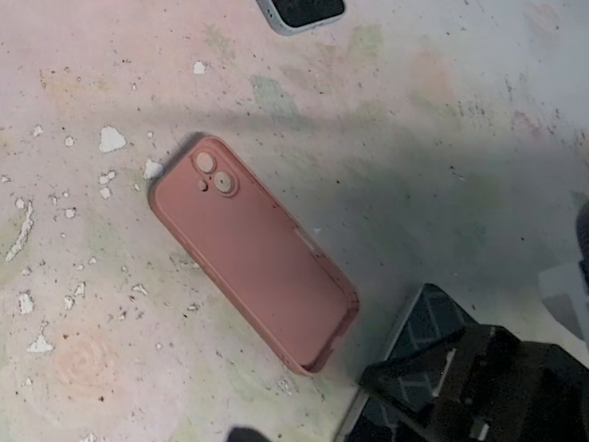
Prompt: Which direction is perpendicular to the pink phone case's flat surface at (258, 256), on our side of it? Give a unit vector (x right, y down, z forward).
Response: [0.65, -0.24, -0.72]

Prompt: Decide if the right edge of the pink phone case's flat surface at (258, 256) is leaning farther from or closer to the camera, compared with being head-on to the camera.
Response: Farther from the camera

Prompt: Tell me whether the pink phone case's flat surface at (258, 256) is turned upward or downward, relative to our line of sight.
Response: Upward

